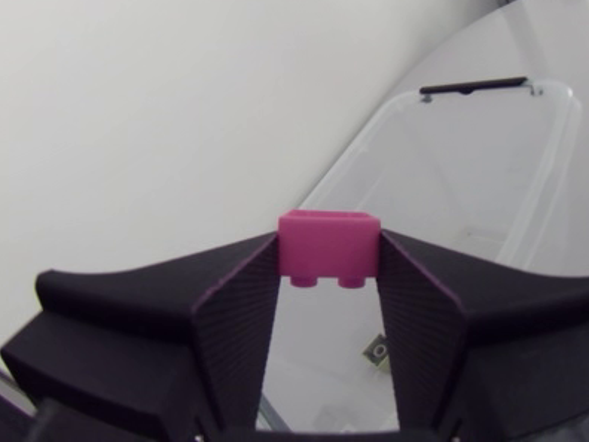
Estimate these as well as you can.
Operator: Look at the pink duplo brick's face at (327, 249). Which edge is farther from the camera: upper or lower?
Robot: lower
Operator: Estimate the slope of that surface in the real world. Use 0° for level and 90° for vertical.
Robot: 61 degrees
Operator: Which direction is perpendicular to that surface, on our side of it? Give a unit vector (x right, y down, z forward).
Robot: [-0.10, 0.10, -0.99]
